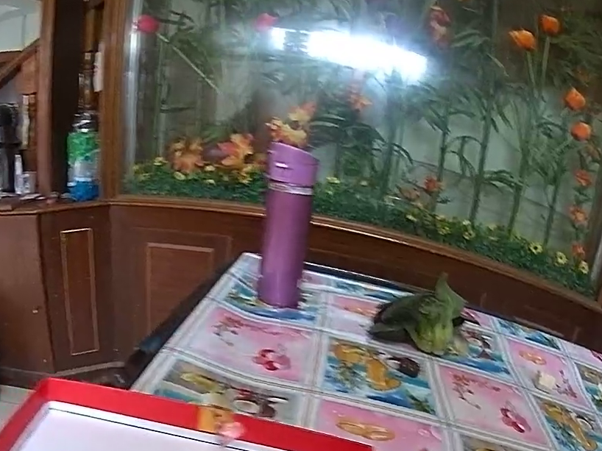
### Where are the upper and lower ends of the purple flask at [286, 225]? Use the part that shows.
[297, 144] and [274, 306]

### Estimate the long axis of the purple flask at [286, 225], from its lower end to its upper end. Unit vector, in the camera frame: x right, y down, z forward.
[0.16, -0.97, -0.21]

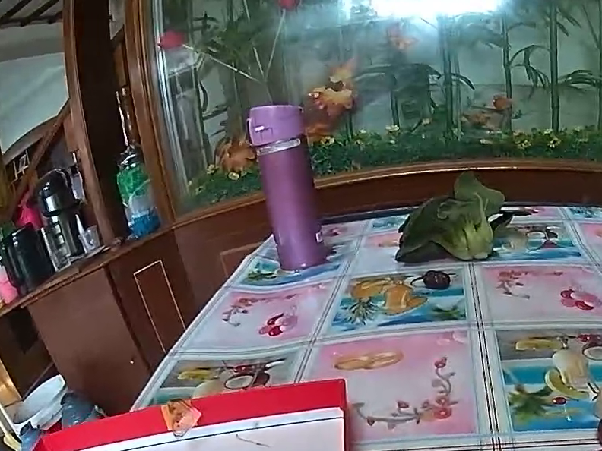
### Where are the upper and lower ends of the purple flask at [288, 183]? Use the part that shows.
[273, 101] and [306, 267]

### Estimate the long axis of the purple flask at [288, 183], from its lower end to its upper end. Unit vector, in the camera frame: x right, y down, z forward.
[-0.23, -0.94, -0.24]

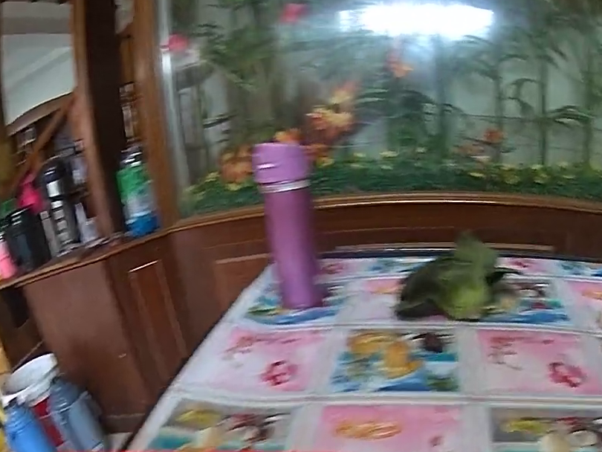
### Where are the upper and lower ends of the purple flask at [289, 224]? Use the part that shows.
[278, 140] and [302, 308]

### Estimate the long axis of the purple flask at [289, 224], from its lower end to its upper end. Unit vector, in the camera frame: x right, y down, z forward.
[-0.14, -0.96, -0.23]

